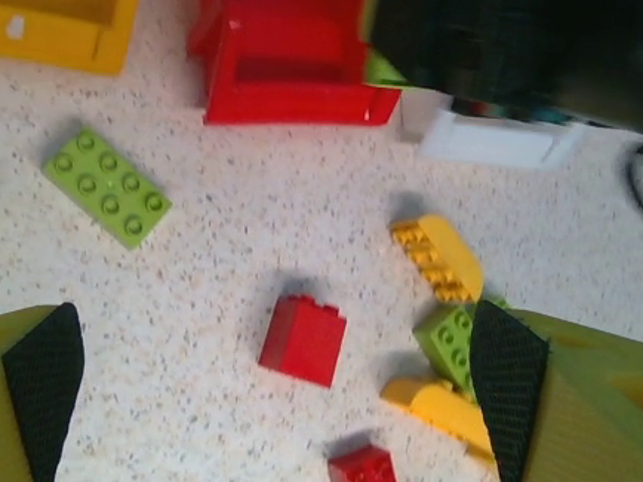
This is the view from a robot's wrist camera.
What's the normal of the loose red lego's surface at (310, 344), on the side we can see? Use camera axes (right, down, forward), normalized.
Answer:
[0.44, -0.08, -0.89]
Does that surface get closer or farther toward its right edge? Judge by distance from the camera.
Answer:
Farther
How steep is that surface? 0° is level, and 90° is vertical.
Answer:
1°
